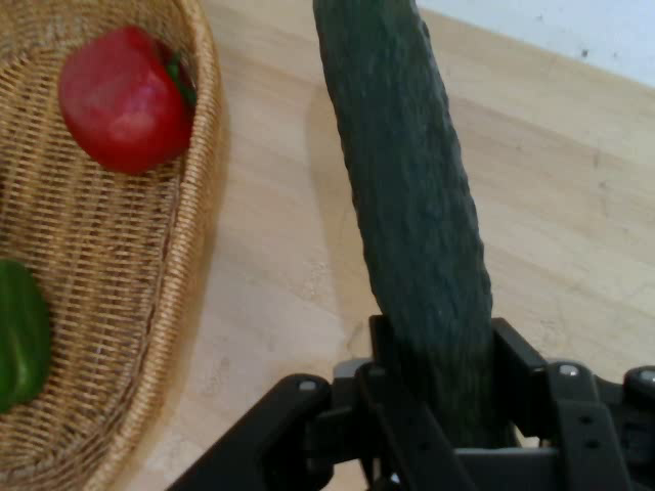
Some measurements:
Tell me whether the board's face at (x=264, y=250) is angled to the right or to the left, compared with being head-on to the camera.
To the left

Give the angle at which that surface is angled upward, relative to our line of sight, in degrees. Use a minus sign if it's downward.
15

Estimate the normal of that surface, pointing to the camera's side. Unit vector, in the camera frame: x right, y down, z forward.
x=-0.18, y=-0.25, z=-0.95

